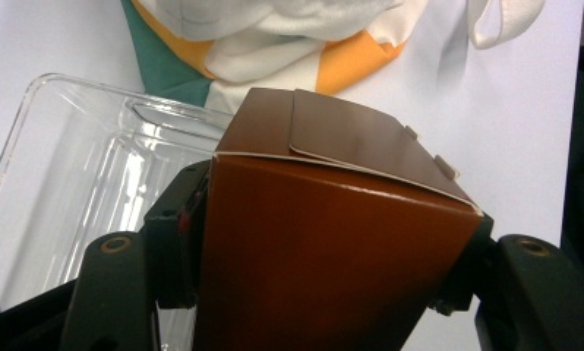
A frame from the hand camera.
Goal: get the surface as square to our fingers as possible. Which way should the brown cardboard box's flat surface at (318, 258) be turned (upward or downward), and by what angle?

turn it 7 degrees upward

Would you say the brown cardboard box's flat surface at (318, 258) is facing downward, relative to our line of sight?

yes

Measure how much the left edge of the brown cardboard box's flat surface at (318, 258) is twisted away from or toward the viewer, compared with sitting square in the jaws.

3 degrees away from the viewer

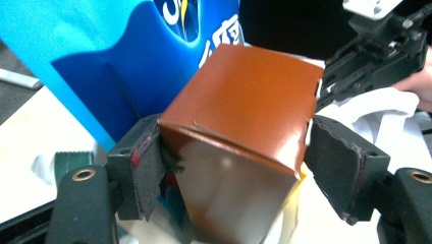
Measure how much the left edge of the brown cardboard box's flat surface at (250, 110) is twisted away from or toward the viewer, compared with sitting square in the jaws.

1 degree away from the viewer

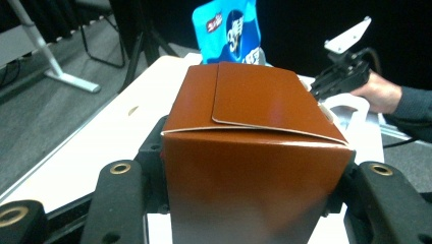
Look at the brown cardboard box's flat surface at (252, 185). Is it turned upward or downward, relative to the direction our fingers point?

downward

